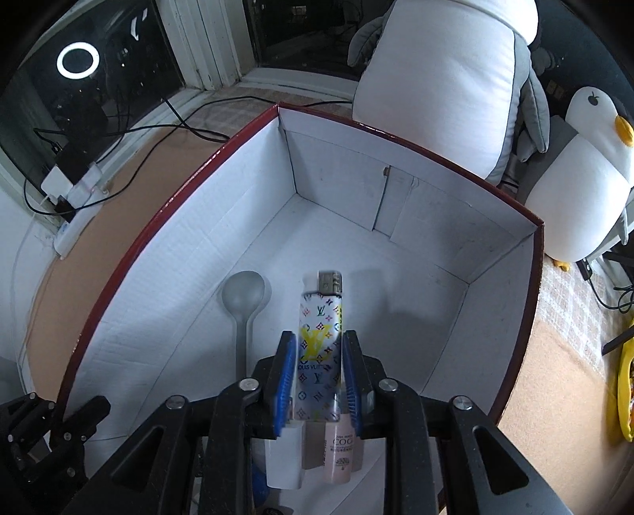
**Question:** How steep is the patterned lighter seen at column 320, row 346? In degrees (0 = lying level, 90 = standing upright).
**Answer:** 1°

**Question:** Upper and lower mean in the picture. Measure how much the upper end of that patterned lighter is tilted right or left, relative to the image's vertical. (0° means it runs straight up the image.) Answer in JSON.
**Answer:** {"direction": "right", "degrees": 5}

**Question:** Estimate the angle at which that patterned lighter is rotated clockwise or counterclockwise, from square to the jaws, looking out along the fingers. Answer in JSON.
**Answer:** {"direction": "clockwise", "degrees": 6}

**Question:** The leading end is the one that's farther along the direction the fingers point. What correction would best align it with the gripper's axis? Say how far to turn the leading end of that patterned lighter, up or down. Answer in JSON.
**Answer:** {"turn": "down", "degrees": 54}

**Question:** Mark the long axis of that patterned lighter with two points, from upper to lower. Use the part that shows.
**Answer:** column 327, row 270 and column 313, row 421

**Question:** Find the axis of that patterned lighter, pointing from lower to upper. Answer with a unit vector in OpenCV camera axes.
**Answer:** x=0.09, y=-0.90, z=0.42

